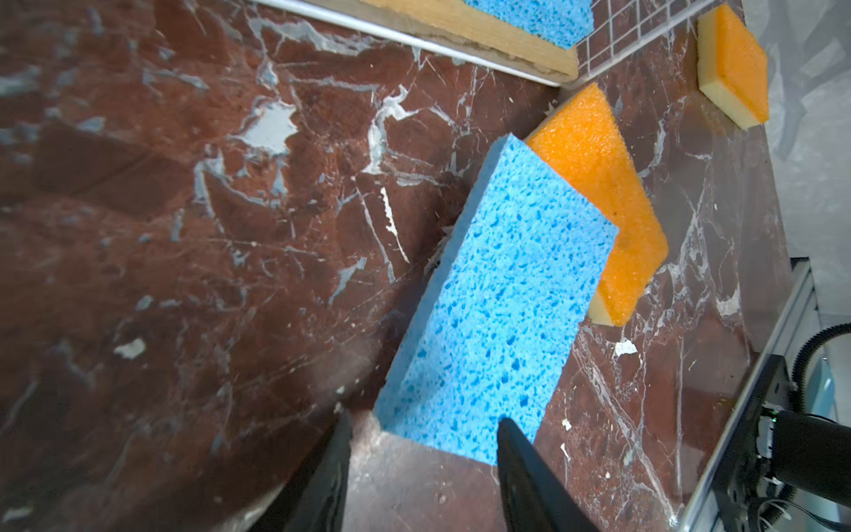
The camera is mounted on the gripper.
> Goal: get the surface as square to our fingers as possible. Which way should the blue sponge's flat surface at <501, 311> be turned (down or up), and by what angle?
Turn it 22 degrees down.
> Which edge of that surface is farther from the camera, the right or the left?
Right.
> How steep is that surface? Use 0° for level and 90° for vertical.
9 degrees.
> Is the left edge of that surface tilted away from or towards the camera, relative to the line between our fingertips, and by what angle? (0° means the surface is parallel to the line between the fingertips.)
22 degrees towards.
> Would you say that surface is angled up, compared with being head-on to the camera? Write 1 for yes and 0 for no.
0
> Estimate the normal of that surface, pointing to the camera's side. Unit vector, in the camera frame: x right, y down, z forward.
x=0.39, y=0.07, z=-0.92
